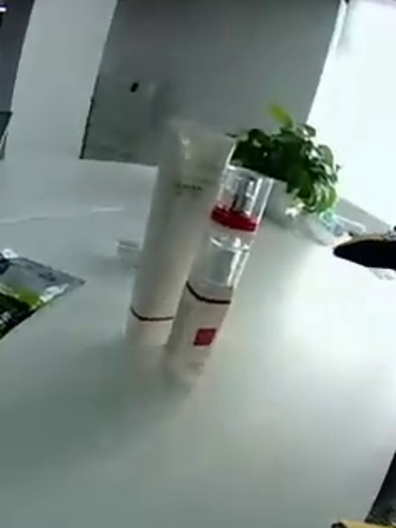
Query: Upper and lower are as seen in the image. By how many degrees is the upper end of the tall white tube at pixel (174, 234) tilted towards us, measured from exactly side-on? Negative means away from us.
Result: 16
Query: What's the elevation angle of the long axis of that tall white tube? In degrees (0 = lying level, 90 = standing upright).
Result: 87°
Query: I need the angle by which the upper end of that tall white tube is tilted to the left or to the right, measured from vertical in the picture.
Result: 16° right
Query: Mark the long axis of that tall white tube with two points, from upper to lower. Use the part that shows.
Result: (204, 125) and (143, 343)
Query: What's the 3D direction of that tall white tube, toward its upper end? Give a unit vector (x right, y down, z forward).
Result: x=0.29, y=-0.91, z=-0.30
